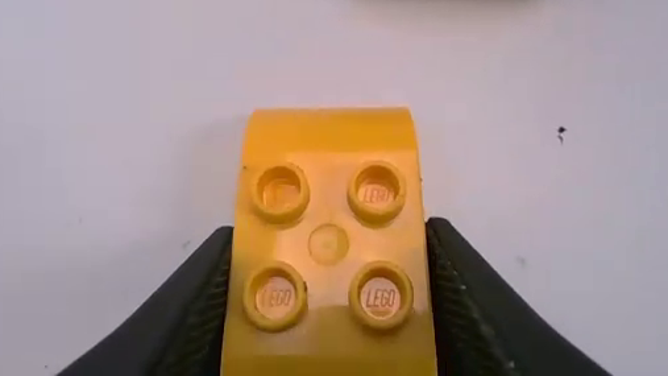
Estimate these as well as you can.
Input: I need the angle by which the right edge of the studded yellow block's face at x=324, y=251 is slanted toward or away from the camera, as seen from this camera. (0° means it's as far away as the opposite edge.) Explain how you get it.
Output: Normal (right, down, forward): x=0.01, y=-0.28, z=-0.96
Result: 0°.
